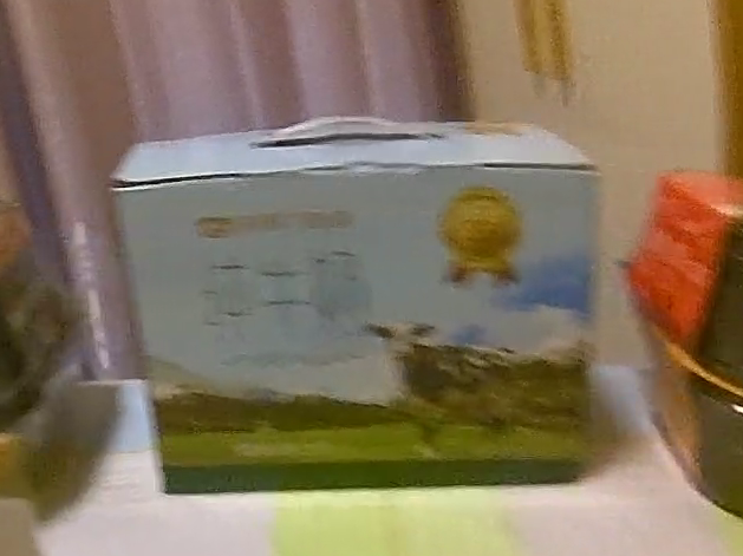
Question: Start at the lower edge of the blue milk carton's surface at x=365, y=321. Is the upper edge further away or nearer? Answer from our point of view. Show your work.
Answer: Normal (right, down, forward): (0.13, 0.31, -0.94)
Result: Nearer.

